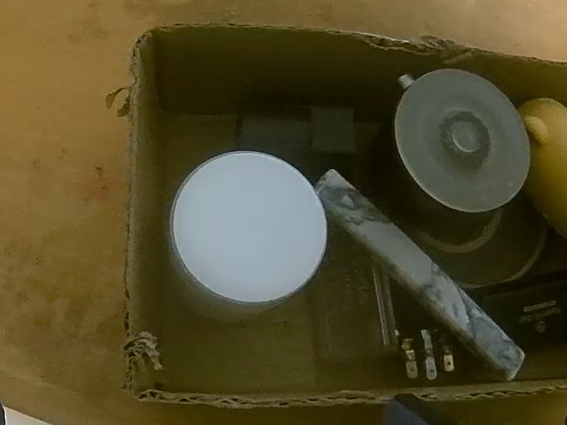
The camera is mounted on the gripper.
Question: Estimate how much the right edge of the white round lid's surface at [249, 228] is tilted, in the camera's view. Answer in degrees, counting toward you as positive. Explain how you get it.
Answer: Normal (right, down, forward): [0.21, -0.28, -0.94]
Result: -9

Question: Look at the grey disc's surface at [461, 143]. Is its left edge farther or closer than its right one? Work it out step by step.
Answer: Normal (right, down, forward): [0.16, -0.20, -0.97]
Result: Closer.

